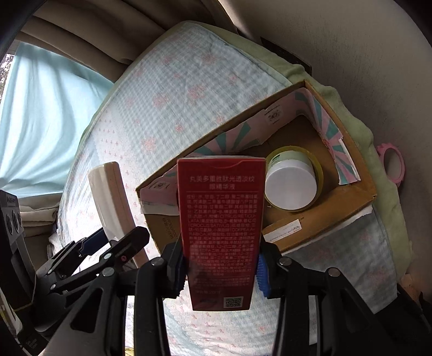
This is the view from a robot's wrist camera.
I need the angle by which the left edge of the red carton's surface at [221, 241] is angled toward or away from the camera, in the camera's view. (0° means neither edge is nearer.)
Toward by 2 deg.

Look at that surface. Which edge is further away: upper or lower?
Lower.

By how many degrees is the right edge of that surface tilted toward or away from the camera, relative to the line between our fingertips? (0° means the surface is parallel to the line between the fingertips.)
Away by 1 deg.

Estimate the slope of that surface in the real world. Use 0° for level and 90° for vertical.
27 deg.

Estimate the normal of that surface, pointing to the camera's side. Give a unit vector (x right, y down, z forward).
x=0.00, y=0.13, z=-0.99

